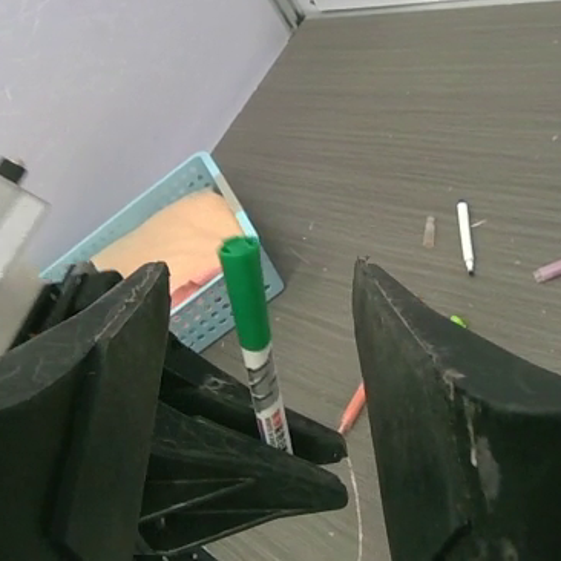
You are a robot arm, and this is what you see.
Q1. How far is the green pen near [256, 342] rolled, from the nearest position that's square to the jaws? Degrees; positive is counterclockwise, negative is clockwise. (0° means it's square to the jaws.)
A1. 7

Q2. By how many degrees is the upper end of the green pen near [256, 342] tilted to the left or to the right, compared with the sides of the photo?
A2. 11 deg left

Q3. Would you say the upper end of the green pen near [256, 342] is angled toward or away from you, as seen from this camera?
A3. Toward

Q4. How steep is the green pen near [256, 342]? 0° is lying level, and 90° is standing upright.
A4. 64 deg

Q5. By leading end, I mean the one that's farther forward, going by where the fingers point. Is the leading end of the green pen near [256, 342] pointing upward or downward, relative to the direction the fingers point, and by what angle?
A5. 75 deg up

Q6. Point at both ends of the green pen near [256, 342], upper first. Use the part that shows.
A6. [236, 237] and [278, 456]

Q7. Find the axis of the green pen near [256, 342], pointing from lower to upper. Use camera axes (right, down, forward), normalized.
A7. [-0.11, -0.73, -0.67]

